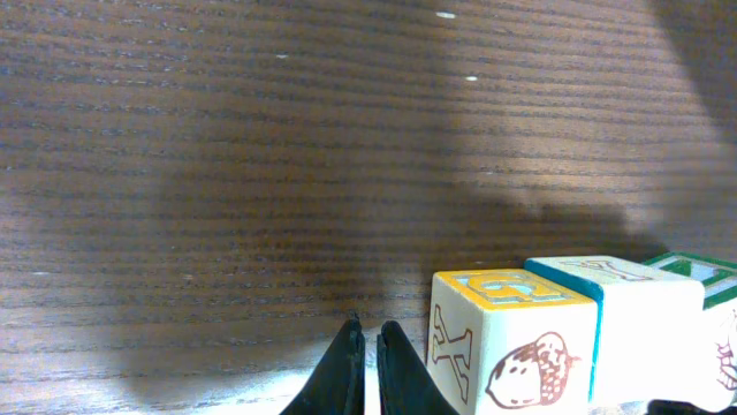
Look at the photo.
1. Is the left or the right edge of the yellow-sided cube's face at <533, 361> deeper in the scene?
Right.
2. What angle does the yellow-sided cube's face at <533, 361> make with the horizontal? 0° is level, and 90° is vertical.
4 degrees.
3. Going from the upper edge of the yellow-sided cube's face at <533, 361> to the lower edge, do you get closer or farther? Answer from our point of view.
Farther.
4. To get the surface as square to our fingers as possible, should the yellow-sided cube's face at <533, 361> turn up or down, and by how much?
Turn it 22 degrees down.
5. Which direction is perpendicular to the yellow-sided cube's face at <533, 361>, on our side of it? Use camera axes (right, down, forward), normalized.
x=0.18, y=0.08, z=-0.98
